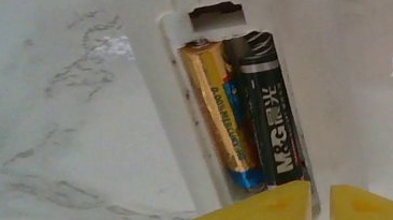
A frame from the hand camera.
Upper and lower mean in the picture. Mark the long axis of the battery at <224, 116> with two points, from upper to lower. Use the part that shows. <197, 41> and <251, 194>
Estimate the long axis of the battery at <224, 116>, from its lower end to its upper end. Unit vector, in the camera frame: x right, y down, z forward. (-0.31, -0.81, -0.50)
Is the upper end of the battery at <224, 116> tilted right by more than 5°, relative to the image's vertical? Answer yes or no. No
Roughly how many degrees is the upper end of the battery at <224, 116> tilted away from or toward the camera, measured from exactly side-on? Toward the camera by 33°
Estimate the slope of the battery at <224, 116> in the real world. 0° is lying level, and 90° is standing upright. 2°
